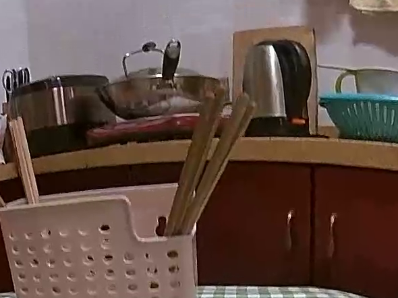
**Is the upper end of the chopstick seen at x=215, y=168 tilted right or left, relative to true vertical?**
right

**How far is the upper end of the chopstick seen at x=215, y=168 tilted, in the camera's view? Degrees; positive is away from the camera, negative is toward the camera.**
-25

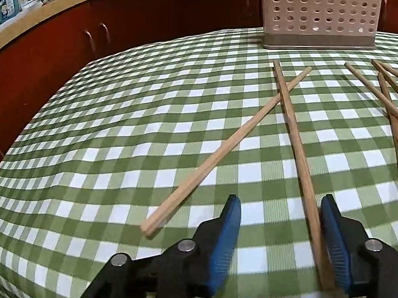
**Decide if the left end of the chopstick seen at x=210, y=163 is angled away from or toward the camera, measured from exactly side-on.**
toward the camera

